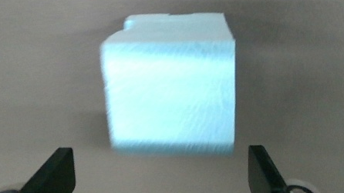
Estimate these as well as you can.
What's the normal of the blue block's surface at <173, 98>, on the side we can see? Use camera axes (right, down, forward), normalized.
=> [-0.08, 0.44, -0.90]
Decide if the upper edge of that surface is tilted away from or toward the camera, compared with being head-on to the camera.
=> Toward.
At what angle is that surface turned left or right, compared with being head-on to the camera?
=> 5° left.
